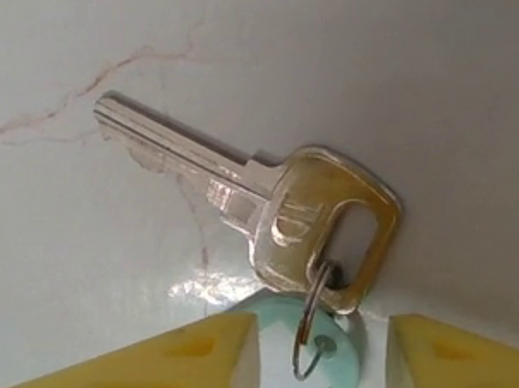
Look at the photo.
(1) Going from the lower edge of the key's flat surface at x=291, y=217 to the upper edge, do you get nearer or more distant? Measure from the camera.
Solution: nearer
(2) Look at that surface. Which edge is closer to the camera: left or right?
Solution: the right edge
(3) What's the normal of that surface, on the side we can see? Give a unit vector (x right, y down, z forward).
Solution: [-0.41, 0.33, -0.85]
